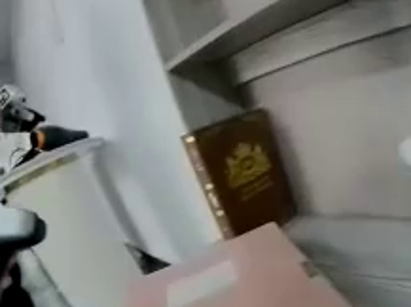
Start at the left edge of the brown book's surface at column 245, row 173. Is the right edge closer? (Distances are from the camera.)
No.
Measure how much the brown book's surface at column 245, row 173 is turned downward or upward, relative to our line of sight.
2 degrees upward.
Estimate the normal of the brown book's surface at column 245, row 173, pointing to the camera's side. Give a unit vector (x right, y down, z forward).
[0.48, -0.09, -0.87]
